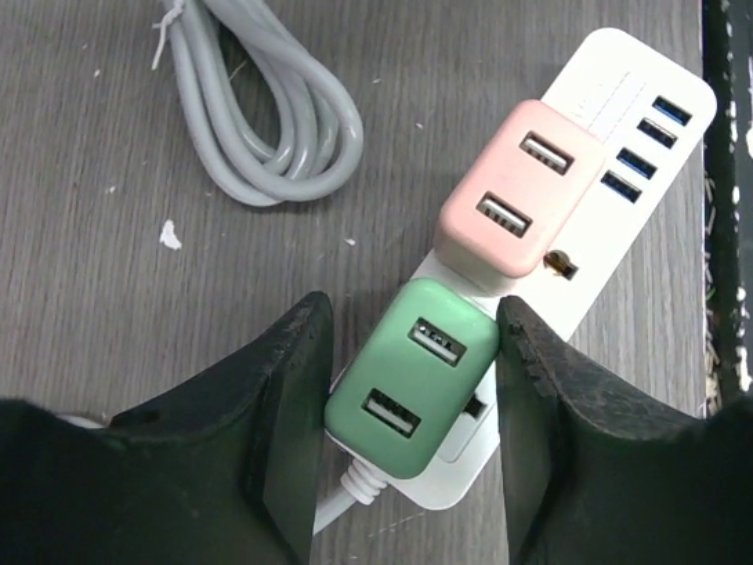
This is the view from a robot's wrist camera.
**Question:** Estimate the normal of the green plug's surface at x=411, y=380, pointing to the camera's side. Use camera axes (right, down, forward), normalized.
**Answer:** [-0.08, -0.07, -0.99]

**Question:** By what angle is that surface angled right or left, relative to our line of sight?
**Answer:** Left by 1°

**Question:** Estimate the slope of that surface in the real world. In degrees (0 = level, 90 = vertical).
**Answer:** 3°

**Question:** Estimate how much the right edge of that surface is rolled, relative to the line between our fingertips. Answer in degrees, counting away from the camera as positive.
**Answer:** 0

